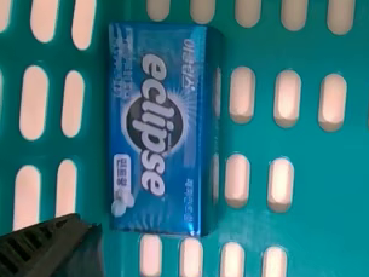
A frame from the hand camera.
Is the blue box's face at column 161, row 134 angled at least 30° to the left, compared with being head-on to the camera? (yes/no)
no

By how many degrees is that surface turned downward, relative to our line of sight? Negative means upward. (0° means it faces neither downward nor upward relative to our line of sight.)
3

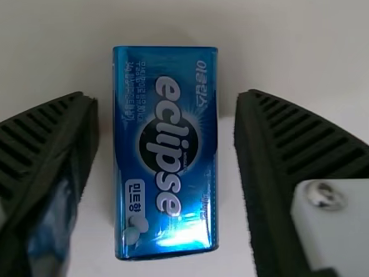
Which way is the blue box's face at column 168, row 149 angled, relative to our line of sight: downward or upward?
down

